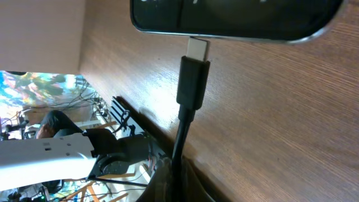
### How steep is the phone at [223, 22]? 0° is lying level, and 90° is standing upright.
5°

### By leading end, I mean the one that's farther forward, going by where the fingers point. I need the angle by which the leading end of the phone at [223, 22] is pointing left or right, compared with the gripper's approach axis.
51° left

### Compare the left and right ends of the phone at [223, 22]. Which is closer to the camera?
right

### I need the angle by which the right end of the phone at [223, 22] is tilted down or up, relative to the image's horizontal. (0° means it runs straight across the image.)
1° down

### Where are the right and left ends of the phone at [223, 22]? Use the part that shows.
[336, 25] and [131, 20]

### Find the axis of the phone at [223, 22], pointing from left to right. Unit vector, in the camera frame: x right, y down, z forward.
x=0.78, y=0.27, z=-0.57

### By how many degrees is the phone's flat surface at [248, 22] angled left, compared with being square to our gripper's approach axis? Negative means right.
39

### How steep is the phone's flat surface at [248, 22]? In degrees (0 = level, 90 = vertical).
10°

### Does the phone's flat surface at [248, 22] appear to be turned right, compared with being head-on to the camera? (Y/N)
N

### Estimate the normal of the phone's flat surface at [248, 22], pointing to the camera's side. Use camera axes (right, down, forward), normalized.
x=-0.63, y=0.23, z=-0.74

